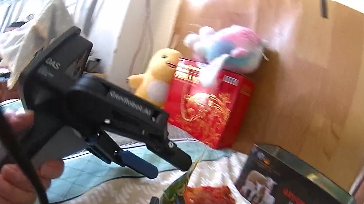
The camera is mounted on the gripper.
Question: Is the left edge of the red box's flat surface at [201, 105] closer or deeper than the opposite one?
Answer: deeper

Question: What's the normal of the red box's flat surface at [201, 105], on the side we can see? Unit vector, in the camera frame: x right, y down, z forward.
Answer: x=-0.62, y=-0.09, z=-0.78

